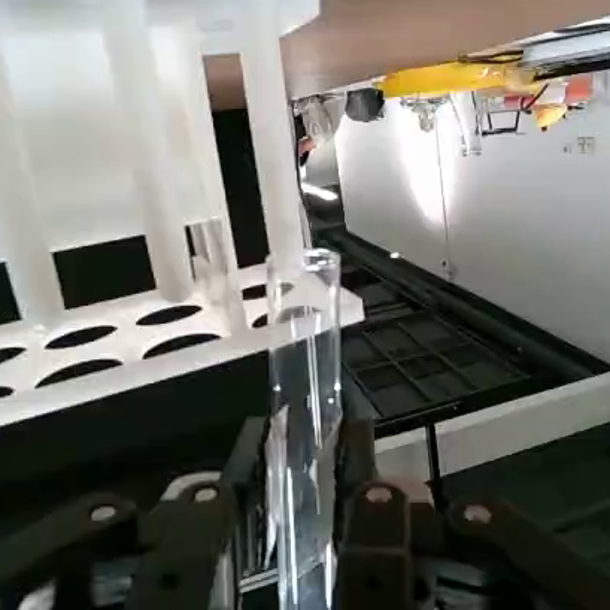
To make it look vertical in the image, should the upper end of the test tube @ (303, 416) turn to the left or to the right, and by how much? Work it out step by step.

Ends: upper (307, 249); lower (299, 609)
Result: Turn it 1° to the left

